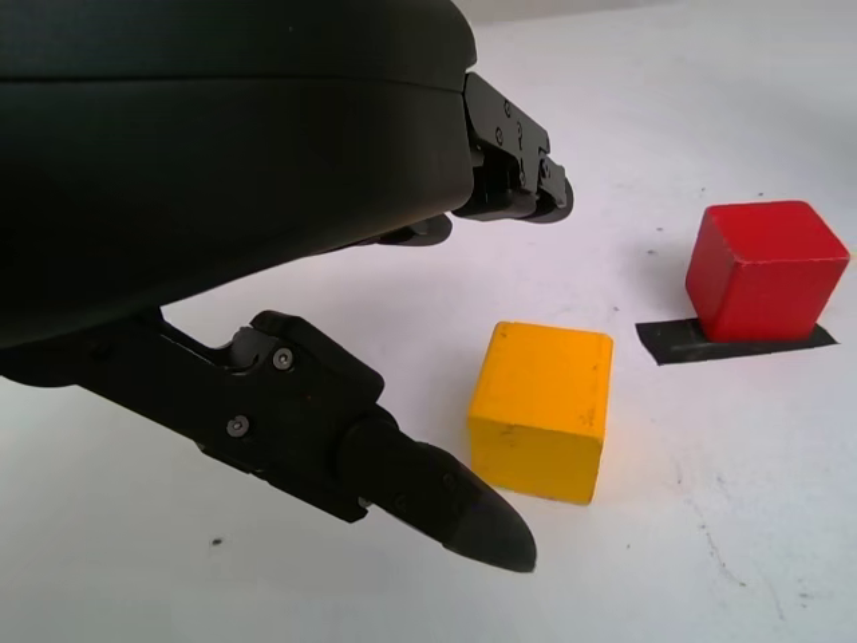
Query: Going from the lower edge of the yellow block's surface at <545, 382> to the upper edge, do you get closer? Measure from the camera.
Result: no
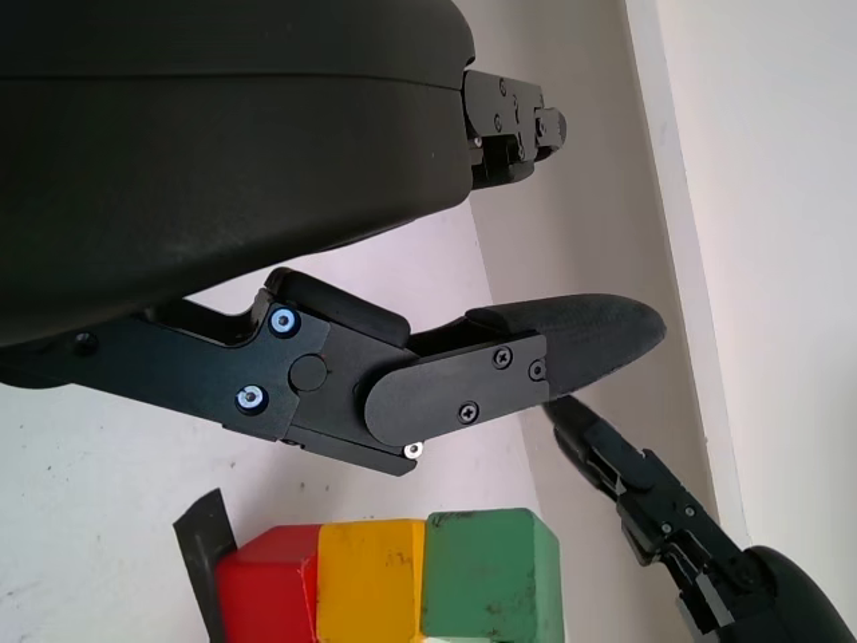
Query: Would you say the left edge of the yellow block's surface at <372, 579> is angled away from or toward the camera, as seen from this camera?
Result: away from the camera
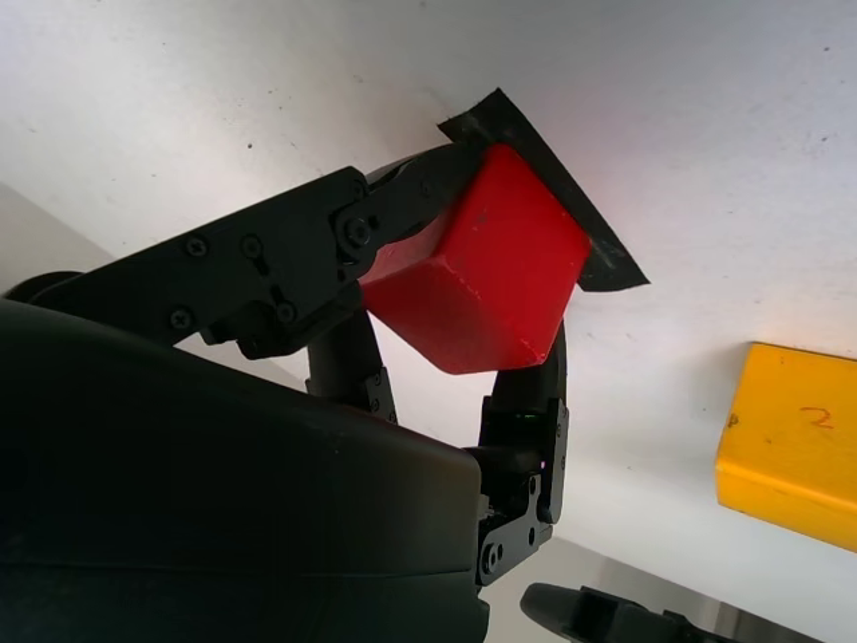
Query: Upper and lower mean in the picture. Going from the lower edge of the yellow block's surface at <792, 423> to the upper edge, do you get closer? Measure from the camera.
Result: no
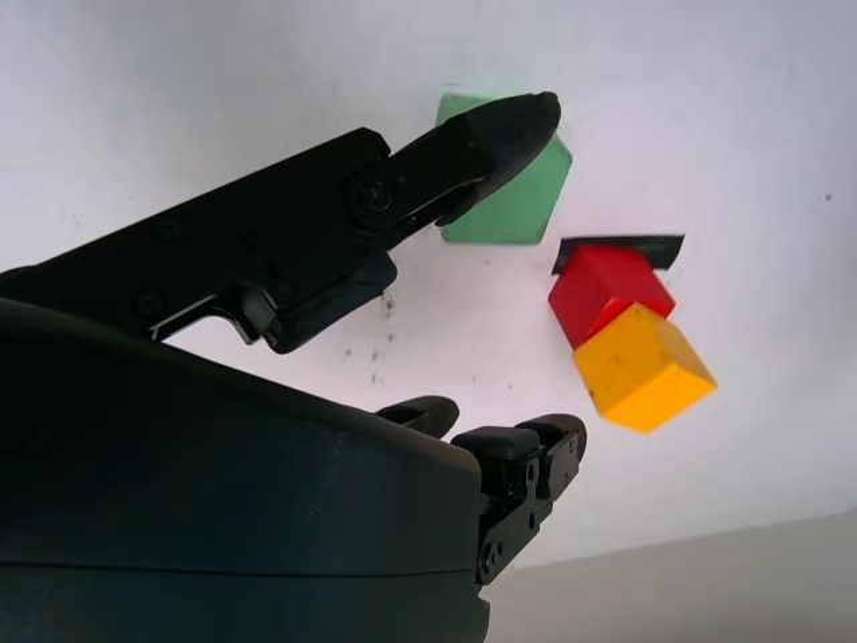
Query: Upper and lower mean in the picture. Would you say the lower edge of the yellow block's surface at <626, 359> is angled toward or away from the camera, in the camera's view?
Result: toward the camera
